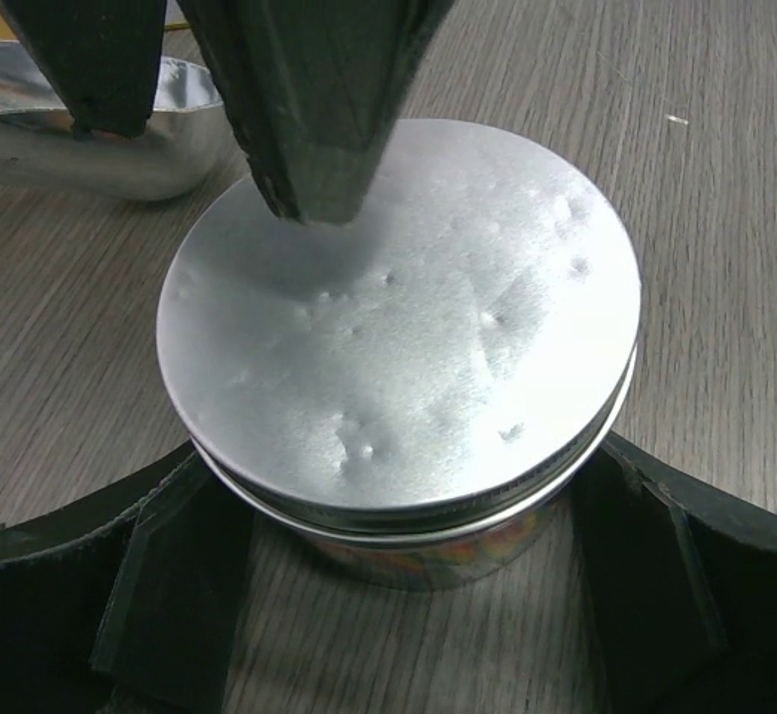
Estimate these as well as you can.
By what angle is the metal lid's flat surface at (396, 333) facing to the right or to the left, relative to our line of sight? left by 8 degrees
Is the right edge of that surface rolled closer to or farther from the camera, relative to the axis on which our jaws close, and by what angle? closer by 4 degrees
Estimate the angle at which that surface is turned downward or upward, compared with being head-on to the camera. up by 32 degrees
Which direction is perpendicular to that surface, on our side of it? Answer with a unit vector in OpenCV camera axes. x=-0.13, y=-0.50, z=-0.86
